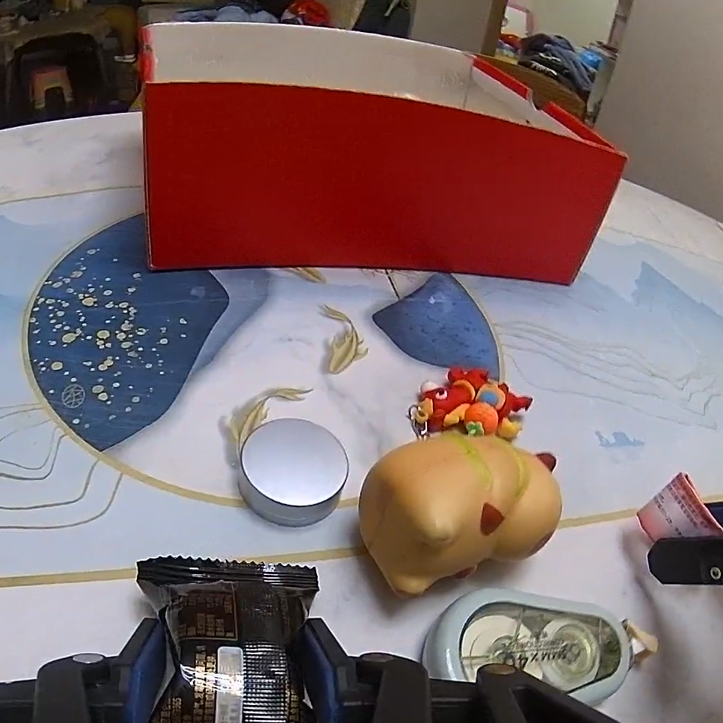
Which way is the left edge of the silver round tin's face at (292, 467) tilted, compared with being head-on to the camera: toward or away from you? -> Toward
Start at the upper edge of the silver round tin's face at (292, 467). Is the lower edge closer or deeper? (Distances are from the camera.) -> Closer
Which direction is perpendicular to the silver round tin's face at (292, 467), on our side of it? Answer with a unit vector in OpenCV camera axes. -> x=0.21, y=-0.73, z=-0.65
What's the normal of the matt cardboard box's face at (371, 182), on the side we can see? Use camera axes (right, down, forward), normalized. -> x=0.26, y=0.73, z=-0.64
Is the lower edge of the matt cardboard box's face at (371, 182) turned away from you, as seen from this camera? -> Yes
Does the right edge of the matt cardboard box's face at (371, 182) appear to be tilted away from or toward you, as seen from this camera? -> Away
